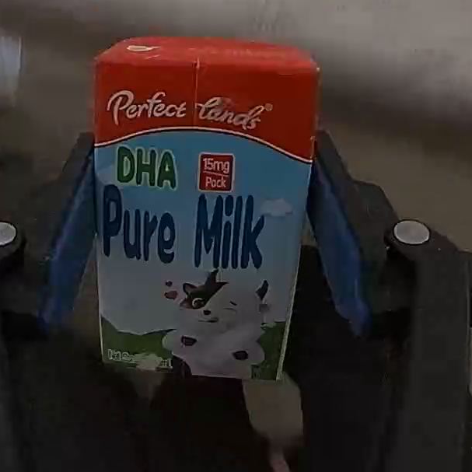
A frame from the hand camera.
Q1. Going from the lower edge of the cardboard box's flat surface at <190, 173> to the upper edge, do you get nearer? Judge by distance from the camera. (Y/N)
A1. Y

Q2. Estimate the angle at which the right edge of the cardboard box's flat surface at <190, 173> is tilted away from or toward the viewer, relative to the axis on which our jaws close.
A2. Toward the viewer by 5°.

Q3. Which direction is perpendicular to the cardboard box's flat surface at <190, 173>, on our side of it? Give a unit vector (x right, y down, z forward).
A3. (-0.01, 0.41, -0.91)

